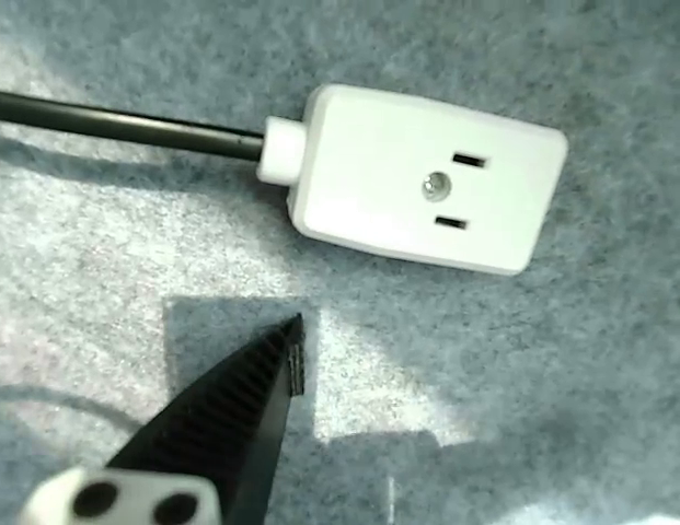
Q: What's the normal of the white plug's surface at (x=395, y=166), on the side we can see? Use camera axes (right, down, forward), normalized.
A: [0.17, 0.33, -0.93]
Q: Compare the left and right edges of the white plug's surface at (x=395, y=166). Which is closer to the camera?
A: The left edge
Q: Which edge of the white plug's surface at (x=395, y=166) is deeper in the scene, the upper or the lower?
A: The lower edge
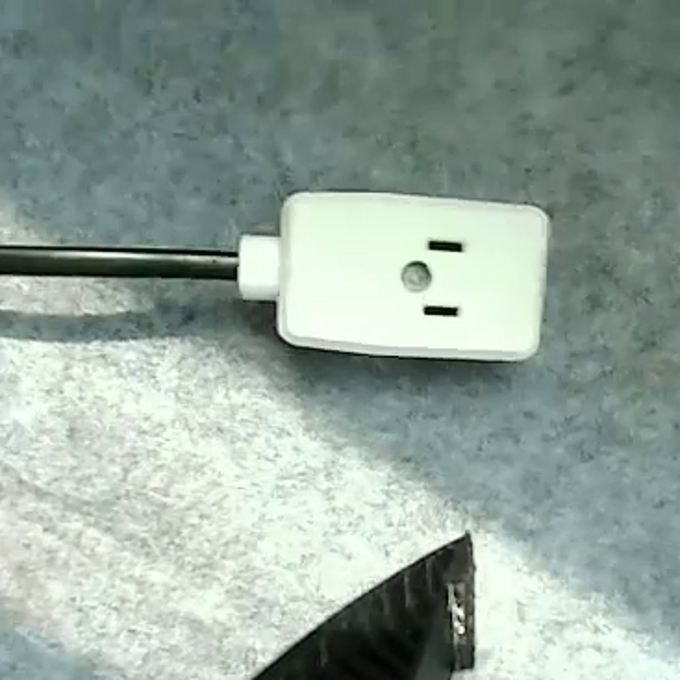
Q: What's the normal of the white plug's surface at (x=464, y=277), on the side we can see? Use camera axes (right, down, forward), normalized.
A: [0.00, 0.10, -1.00]
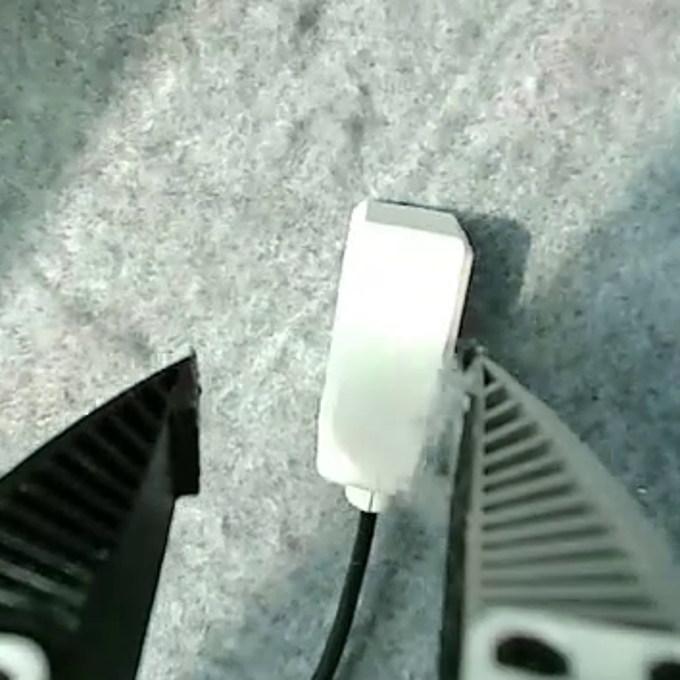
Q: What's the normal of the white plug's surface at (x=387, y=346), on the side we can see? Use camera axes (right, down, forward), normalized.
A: [-0.20, 0.29, -0.94]
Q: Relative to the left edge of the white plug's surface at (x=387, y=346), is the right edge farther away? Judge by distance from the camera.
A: No
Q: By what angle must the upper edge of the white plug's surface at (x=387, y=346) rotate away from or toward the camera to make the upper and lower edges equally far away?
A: Turn it 17 degrees away from the camera
